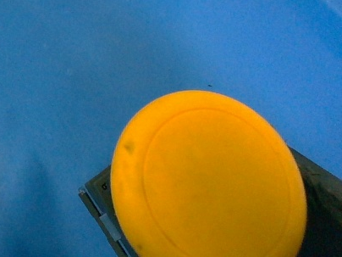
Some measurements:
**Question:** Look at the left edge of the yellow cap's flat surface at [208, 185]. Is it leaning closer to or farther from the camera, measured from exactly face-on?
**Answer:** closer

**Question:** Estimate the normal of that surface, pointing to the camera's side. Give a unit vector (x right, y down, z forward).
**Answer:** [0.33, -0.23, -0.92]

